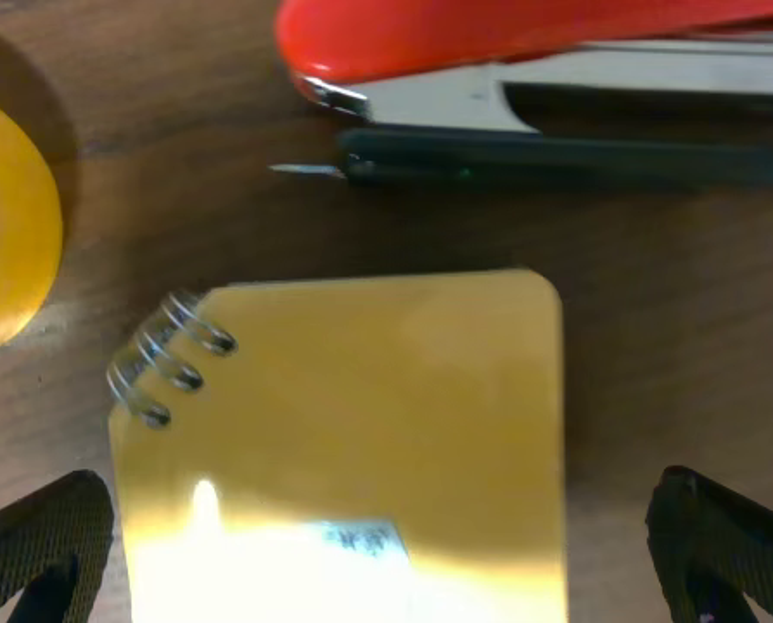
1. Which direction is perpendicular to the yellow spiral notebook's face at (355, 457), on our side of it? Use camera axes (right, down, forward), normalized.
x=0.04, y=0.12, z=-0.99
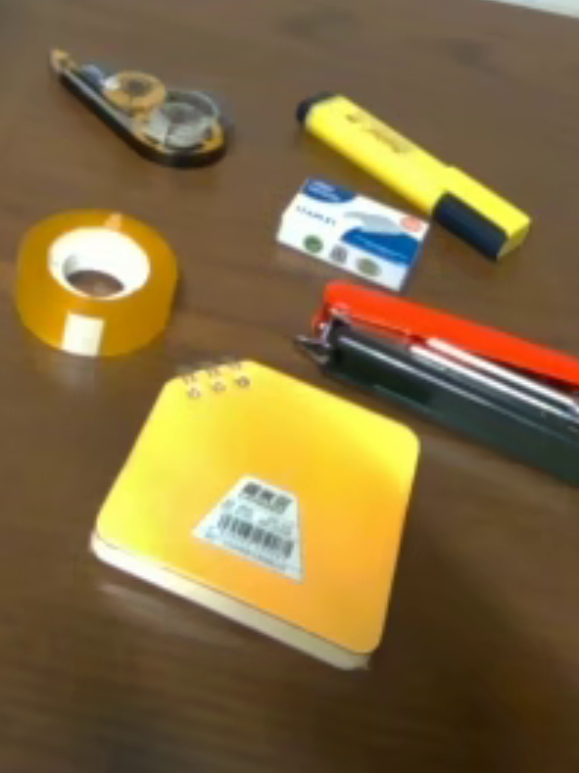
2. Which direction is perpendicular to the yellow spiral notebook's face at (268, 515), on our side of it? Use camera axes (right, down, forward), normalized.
x=0.23, y=-0.62, z=-0.75
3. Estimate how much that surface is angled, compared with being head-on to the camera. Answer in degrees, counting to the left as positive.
-15
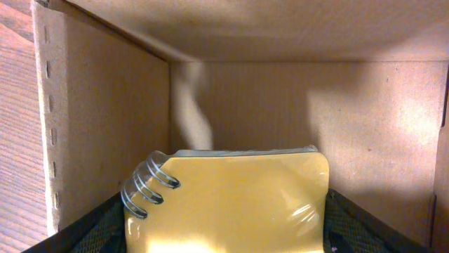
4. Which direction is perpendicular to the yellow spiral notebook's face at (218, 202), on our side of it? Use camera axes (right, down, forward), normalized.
x=0.05, y=-0.01, z=-1.00
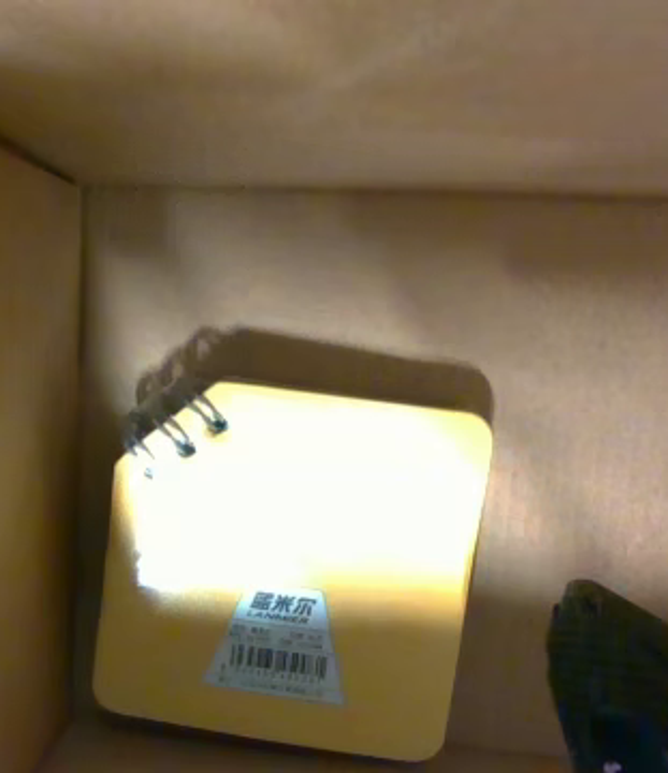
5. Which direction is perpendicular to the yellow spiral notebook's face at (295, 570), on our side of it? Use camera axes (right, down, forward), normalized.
x=0.03, y=0.10, z=-0.99
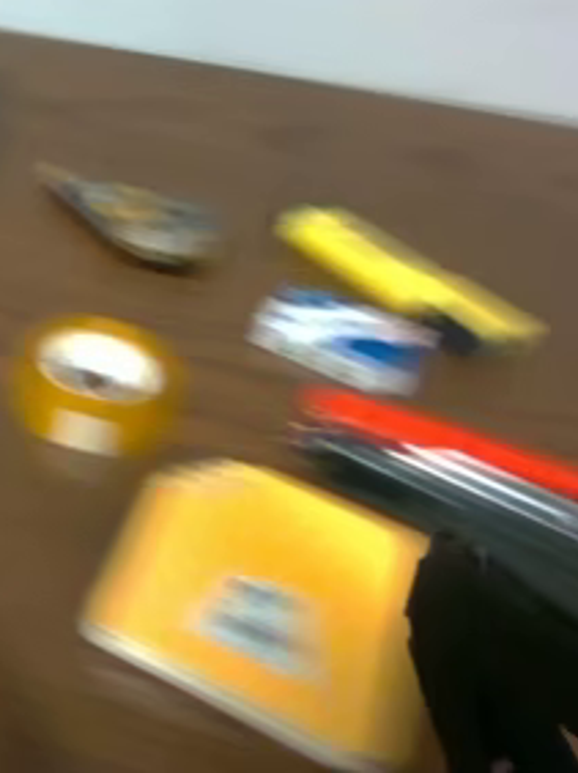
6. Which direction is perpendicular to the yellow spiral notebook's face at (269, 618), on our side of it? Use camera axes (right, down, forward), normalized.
x=0.25, y=-0.68, z=-0.69
